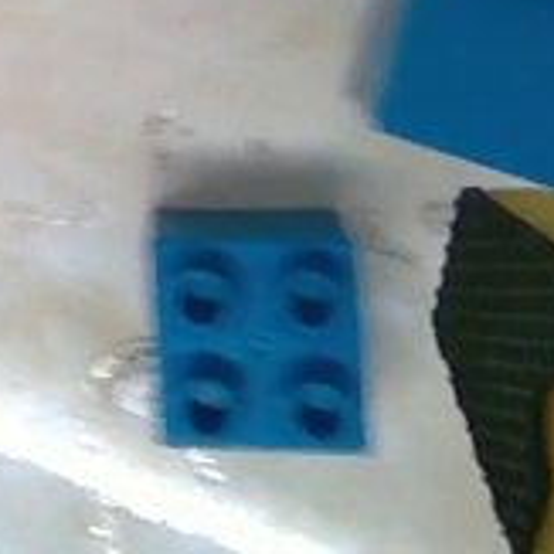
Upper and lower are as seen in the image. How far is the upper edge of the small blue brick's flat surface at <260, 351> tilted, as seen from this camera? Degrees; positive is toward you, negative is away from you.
17
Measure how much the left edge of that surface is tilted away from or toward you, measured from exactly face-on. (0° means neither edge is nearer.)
1 degree toward me
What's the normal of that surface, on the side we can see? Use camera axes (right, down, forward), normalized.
[0.04, 0.25, -0.97]
